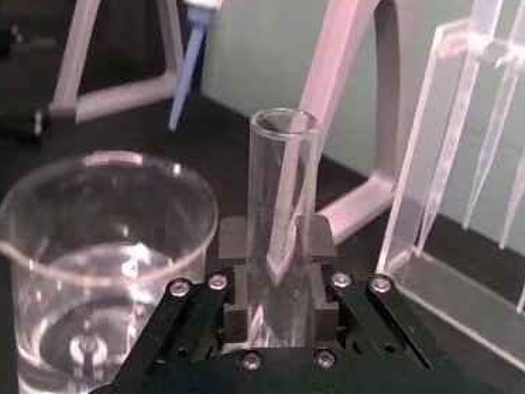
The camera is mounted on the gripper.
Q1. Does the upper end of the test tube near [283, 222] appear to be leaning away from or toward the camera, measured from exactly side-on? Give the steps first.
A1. Ends: upper [284, 109]; lower [281, 348]
Axis, lower to upper (right, down, forward): x=0.01, y=-0.88, z=-0.47
Result: toward

